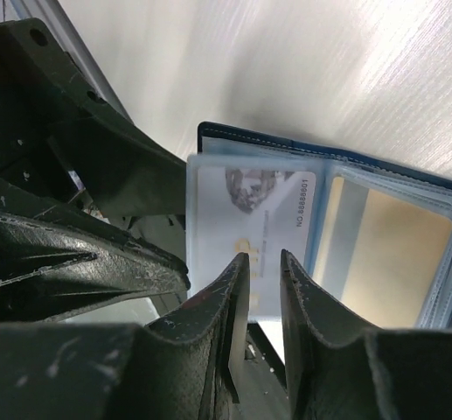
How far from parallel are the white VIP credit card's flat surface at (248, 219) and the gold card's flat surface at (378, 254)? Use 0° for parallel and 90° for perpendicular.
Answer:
52°.
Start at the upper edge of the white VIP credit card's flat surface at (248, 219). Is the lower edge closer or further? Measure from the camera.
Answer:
Further.
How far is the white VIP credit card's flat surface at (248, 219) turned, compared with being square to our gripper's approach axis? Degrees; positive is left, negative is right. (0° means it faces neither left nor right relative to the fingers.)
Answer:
-7
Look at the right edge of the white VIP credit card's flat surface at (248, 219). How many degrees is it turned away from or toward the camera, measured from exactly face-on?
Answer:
Away by 3°.
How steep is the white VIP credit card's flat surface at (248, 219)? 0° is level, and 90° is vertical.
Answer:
50°.
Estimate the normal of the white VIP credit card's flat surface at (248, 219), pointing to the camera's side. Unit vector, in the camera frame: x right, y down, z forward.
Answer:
(-0.01, 0.40, -0.92)
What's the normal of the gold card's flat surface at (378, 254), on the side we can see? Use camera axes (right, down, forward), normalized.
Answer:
(-0.79, 0.23, -0.57)
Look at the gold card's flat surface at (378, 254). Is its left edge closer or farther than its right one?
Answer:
Farther.
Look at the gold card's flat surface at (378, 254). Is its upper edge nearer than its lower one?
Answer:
Yes.
